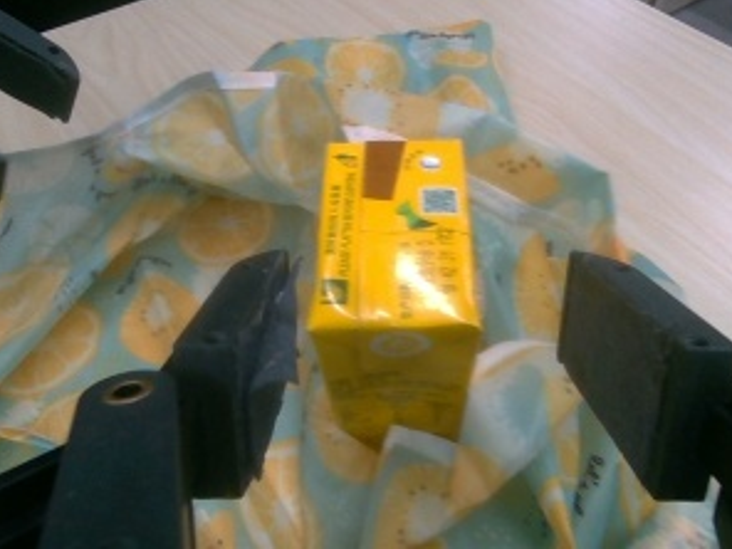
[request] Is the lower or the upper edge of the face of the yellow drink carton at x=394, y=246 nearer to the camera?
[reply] the lower edge
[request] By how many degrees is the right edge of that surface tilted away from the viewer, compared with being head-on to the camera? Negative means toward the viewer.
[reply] 0
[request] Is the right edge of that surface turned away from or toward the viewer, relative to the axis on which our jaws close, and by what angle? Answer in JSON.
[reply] {"direction": "toward", "degrees": 2}
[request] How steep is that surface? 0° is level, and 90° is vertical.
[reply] 2 degrees
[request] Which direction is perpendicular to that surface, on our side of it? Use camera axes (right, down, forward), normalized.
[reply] [-0.05, -0.53, -0.85]
